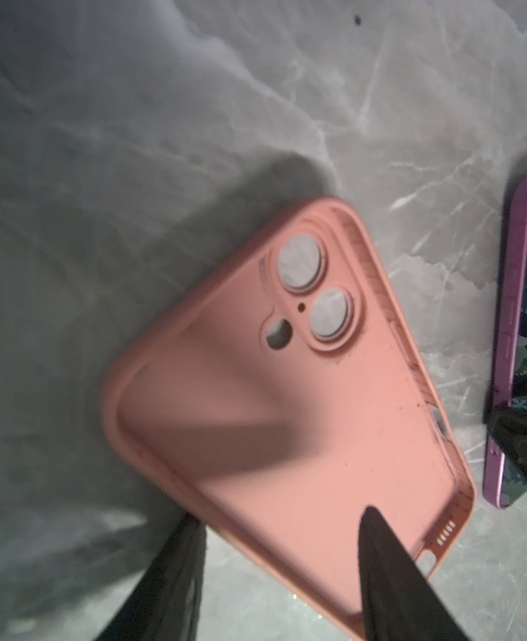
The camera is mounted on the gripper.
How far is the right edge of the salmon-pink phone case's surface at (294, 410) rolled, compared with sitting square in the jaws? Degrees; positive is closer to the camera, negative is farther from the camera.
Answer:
-29
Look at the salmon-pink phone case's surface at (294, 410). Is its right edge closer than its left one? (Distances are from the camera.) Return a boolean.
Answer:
false
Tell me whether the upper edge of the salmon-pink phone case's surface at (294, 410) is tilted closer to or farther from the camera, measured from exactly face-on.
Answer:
closer
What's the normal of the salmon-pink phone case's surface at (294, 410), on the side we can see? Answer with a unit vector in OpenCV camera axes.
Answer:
x=0.44, y=0.21, z=-0.87
